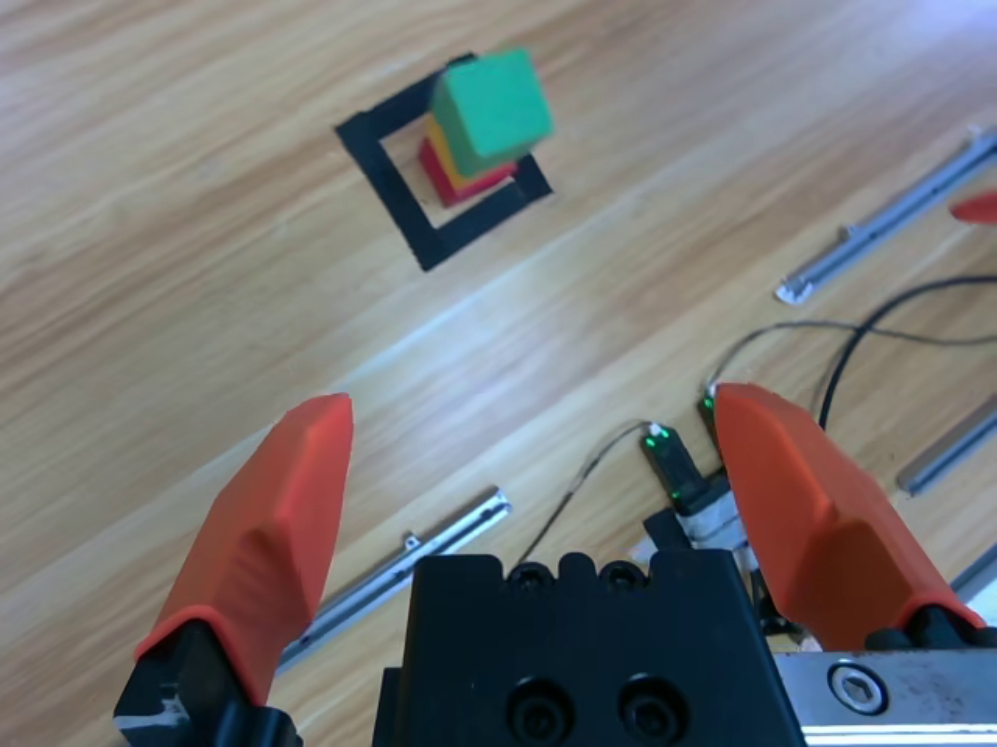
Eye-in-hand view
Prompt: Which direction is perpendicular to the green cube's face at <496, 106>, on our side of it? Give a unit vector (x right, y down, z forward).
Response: x=0.25, y=0.11, z=-0.96

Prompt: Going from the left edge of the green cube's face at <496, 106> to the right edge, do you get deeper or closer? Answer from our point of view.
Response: Deeper.

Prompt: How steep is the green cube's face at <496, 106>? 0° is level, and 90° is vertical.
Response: 3 degrees.

